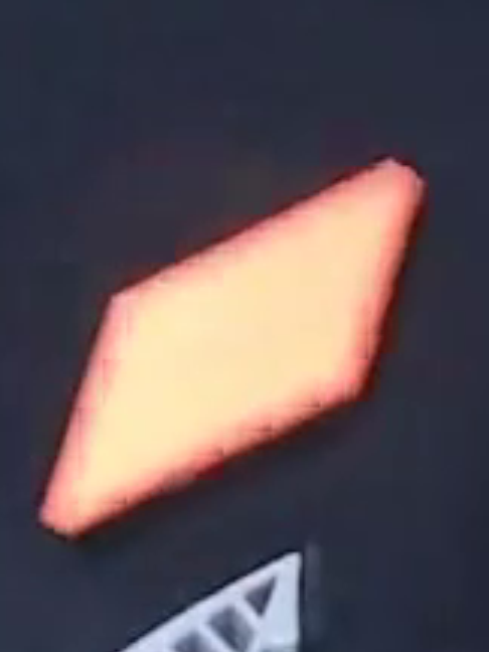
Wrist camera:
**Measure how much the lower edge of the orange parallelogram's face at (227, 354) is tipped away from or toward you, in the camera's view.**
12 degrees toward

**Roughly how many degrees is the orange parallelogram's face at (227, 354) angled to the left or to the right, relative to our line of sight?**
3 degrees left

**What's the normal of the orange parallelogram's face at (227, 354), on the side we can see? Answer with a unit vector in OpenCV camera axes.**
x=-0.03, y=-0.23, z=-0.97

